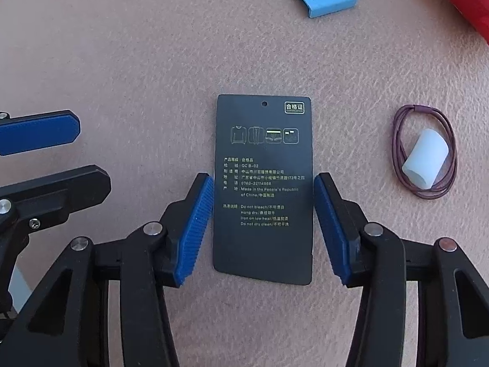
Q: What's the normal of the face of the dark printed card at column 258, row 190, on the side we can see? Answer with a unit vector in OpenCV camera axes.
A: [-0.09, -0.01, -1.00]
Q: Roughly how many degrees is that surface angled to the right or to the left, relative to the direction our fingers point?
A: 2 deg to the left.
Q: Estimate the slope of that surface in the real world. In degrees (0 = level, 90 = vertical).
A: 1 deg.
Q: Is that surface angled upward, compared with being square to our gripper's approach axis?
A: Yes.
